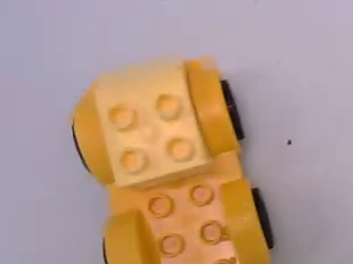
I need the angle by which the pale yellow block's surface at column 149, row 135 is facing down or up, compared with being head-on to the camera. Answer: 11° up
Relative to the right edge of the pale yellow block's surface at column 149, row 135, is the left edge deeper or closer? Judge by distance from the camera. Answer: deeper
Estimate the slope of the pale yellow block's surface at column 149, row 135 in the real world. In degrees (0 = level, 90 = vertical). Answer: 2°
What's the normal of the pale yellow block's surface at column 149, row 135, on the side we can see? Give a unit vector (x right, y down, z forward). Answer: x=-0.18, y=-0.19, z=-0.96
